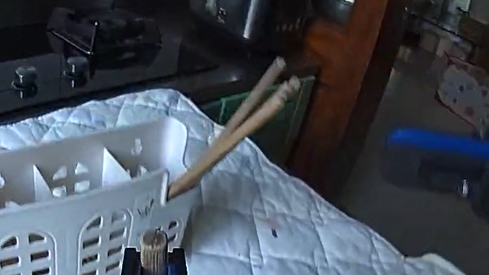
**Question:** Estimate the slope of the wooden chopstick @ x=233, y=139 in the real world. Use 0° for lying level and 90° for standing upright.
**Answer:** 61°

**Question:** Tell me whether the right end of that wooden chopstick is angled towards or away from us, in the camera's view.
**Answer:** towards

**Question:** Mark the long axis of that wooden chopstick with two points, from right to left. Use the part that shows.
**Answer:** x=299, y=81 and x=166, y=197

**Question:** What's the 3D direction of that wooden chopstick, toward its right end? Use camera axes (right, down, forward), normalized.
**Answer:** [0.65, -0.55, -0.53]

